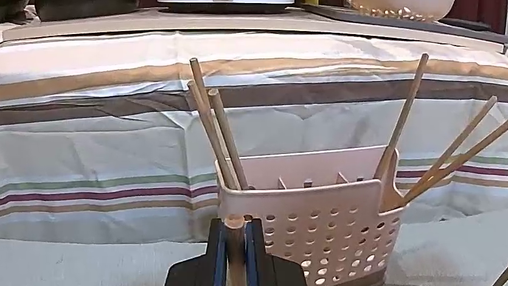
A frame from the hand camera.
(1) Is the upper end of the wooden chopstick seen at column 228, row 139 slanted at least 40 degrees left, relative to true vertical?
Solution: no
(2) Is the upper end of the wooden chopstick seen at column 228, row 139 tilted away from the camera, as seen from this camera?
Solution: no
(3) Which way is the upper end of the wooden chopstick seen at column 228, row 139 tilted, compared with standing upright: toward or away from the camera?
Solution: toward
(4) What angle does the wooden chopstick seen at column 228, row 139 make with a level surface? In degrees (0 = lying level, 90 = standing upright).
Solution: 69 degrees
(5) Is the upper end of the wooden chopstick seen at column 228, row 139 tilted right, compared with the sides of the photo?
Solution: no
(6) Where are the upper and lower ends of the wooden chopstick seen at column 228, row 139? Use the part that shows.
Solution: column 211, row 88 and column 245, row 189
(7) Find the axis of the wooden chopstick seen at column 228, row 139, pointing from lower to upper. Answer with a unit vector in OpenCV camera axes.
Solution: (-0.22, -0.76, -0.61)
